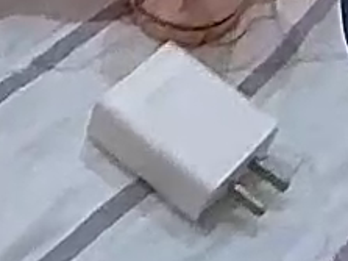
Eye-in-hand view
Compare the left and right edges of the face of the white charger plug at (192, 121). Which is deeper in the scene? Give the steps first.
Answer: Normal (right, down, forward): (0.20, -0.53, -0.83)
Result: Right
